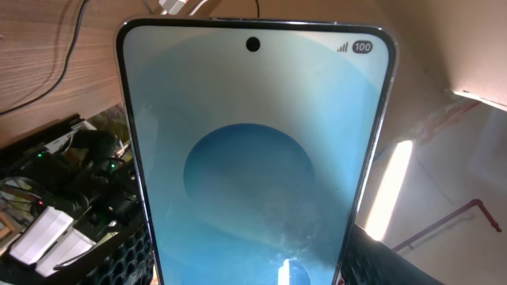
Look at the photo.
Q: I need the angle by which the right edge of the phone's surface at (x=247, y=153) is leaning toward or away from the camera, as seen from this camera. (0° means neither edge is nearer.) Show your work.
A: Normal (right, down, forward): [-0.03, 0.38, -0.93]
Result: 3 deg toward.
